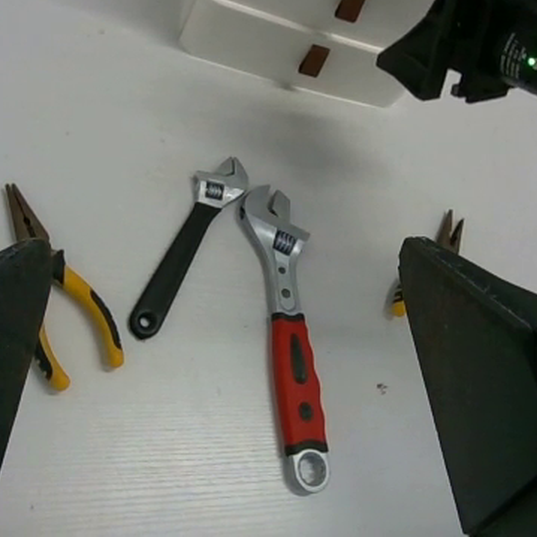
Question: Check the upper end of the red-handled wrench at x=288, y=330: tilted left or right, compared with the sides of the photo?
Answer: left

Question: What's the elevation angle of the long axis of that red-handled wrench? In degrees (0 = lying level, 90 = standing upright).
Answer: 1°

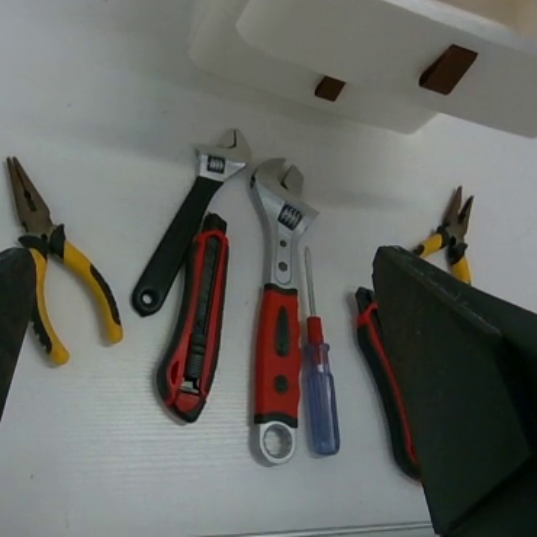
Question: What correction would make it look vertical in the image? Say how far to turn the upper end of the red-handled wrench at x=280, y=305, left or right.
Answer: turn it 3° left

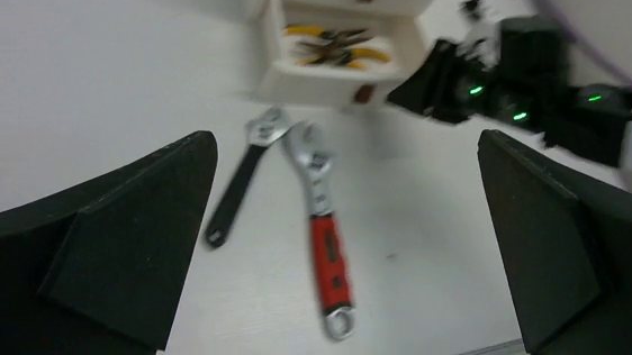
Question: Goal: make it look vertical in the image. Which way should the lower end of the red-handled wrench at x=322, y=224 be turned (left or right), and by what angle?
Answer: turn it 10° left

